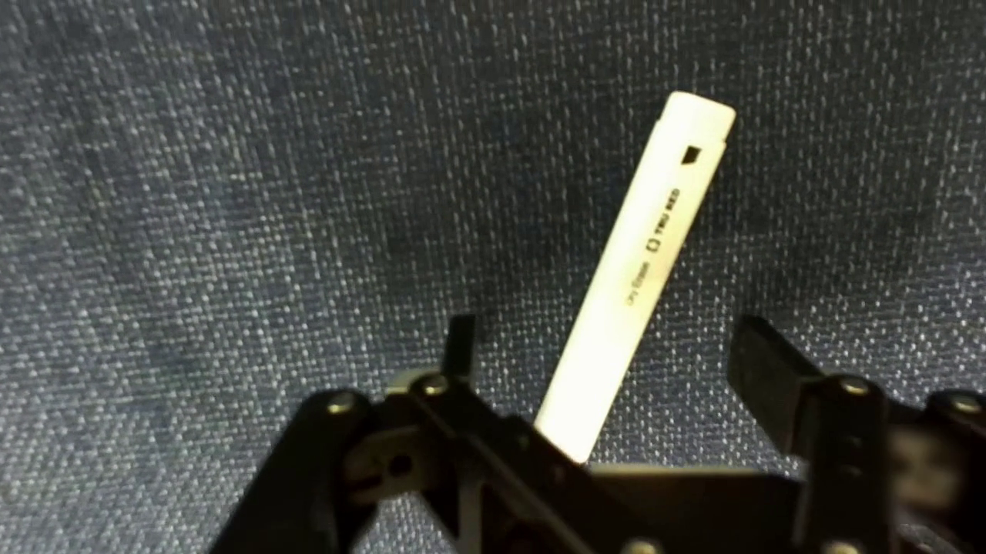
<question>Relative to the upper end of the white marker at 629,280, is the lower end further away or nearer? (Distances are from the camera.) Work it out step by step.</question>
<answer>Ends: lower 559,452; upper 705,98
Axis, upper to lower (right, down, forward): x=-0.29, y=0.90, z=0.32
Result: Further away.</answer>
